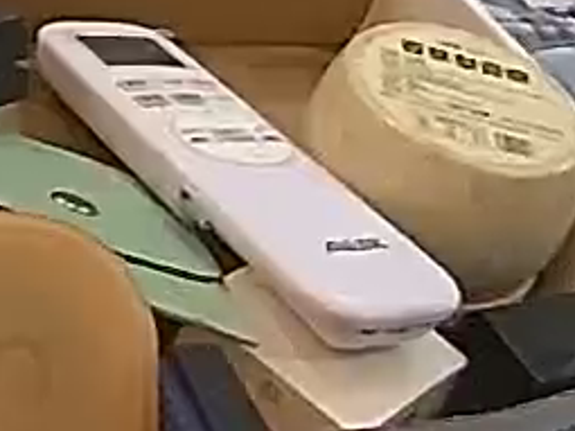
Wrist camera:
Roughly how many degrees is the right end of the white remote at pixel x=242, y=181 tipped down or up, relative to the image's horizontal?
Down by 39 deg.

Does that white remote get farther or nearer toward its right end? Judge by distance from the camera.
Nearer.

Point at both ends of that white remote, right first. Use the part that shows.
x=433, y=341 and x=47, y=24

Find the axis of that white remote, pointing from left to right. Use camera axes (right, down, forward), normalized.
[0.60, 0.49, -0.63]

